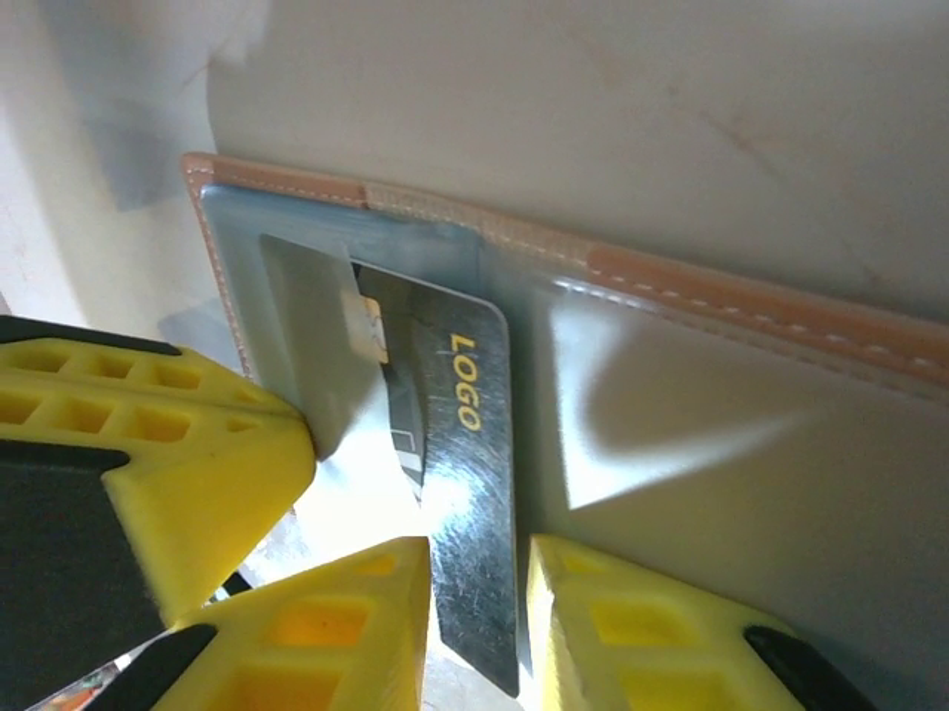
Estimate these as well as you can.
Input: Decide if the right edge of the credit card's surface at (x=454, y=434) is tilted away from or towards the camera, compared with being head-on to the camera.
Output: Towards the camera.
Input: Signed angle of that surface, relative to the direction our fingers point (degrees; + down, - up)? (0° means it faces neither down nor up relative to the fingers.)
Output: 5
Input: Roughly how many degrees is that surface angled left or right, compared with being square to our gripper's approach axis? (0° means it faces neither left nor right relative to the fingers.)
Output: 39 degrees left.
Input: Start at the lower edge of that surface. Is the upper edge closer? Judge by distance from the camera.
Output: Yes.
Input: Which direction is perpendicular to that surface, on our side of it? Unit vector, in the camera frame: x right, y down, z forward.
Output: [-0.63, 0.40, -0.67]
